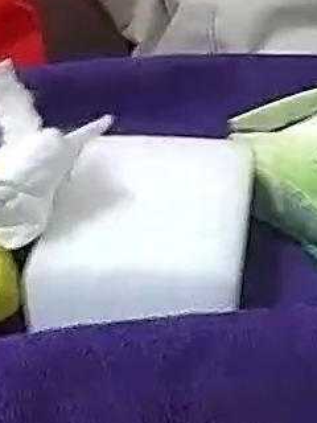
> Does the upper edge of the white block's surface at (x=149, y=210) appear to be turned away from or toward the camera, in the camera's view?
Away from the camera.
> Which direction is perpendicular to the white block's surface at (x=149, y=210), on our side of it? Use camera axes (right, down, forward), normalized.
[0.01, -0.85, -0.52]
